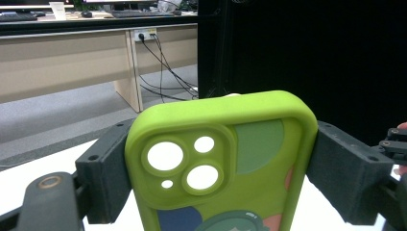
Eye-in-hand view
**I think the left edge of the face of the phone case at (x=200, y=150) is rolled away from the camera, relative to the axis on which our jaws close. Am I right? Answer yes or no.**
no

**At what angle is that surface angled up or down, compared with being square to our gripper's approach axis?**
5° down

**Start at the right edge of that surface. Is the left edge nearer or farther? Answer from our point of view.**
nearer

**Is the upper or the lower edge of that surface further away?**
the lower edge

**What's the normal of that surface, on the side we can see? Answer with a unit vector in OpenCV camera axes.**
(0.15, 0.38, -0.91)

